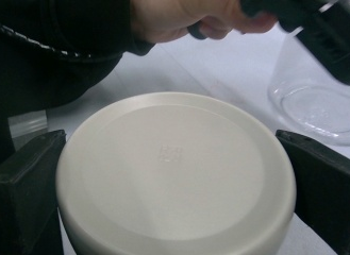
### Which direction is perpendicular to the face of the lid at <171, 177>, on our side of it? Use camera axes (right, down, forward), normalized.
(0.05, -0.70, -0.71)

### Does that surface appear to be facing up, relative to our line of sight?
Yes

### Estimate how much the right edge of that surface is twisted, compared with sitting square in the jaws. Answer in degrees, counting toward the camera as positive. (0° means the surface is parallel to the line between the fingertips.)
3

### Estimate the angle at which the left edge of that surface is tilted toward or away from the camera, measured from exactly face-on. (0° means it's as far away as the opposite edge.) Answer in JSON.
{"direction": "toward", "degrees": 3}

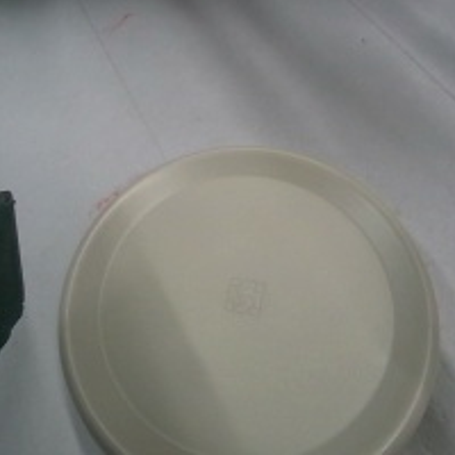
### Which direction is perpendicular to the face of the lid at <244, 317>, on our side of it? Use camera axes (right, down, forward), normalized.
(-0.02, -0.48, -0.88)

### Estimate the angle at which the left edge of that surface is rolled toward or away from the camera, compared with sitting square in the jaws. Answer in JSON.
{"direction": "away", "degrees": 4}

